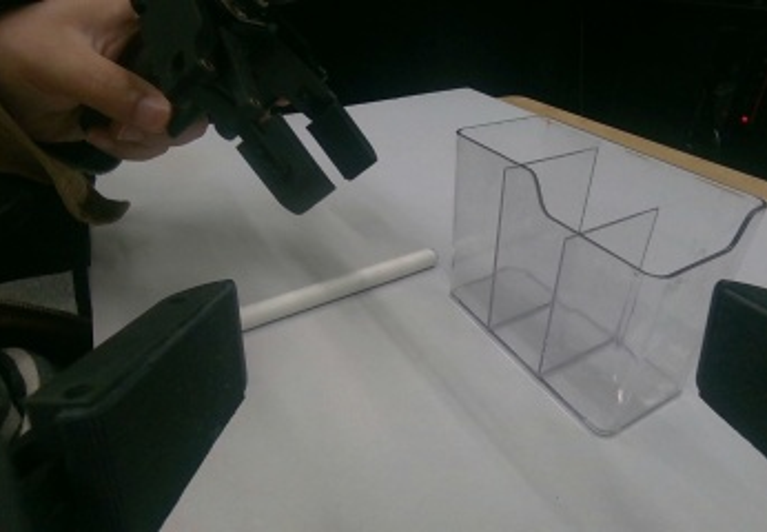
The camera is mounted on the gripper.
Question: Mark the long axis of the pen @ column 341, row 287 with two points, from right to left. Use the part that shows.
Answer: column 437, row 256 and column 239, row 319

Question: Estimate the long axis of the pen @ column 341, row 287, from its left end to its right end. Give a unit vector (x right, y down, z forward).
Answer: [0.88, -0.28, 0.39]

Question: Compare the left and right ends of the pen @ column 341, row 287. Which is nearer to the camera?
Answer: the left end

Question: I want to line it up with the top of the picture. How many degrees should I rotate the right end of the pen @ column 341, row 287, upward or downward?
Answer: turn it downward by 18 deg

